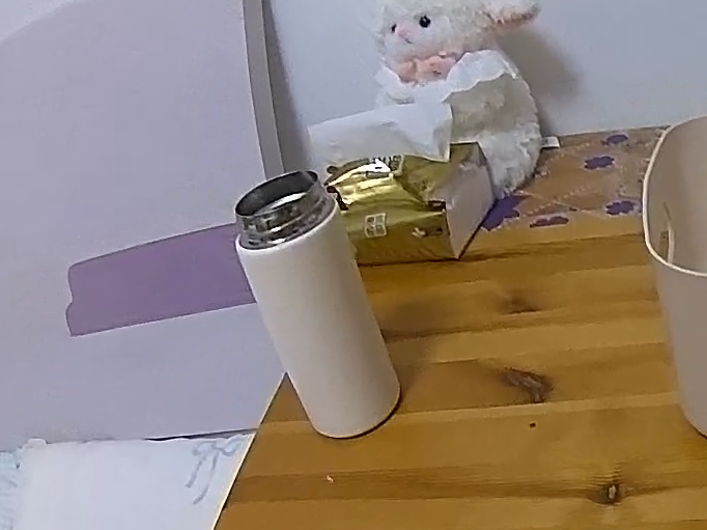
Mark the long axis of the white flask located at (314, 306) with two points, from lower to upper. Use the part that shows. (361, 433) and (275, 177)
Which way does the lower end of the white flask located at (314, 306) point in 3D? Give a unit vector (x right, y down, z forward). x=0.28, y=0.86, z=0.43
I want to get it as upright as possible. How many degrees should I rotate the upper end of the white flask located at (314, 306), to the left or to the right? turn it left by 2°
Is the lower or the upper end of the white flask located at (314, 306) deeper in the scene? lower
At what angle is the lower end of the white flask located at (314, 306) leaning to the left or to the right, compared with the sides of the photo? right by 19°
